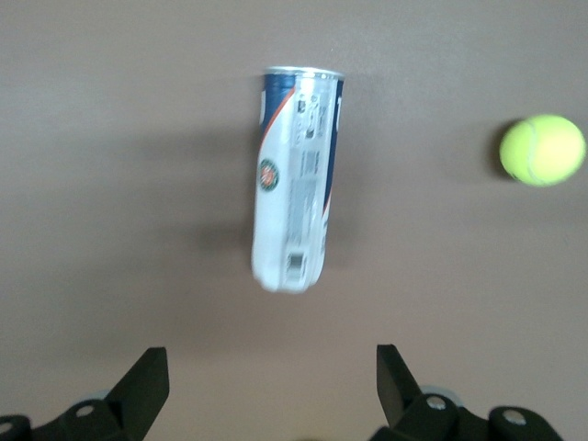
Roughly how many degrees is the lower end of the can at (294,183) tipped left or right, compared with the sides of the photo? 2° left
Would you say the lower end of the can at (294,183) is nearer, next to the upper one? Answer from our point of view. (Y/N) N
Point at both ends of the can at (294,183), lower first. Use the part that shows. (290,292) and (299,67)
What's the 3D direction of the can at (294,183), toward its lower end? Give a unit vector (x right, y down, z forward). [-0.04, 0.97, 0.26]
